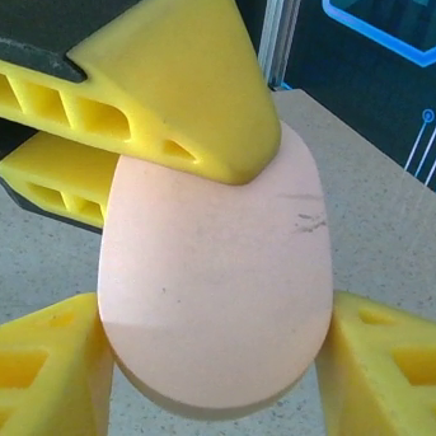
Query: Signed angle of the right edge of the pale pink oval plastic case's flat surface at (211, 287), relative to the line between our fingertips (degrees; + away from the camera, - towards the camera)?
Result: 3
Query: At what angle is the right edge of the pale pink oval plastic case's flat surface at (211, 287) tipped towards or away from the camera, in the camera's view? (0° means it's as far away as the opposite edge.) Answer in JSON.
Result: {"direction": "away", "degrees": 3}
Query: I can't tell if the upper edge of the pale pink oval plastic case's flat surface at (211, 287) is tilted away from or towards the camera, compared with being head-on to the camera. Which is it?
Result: Away
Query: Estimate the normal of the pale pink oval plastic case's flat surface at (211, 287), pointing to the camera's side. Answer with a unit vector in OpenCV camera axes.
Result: x=0.06, y=-0.35, z=-0.94
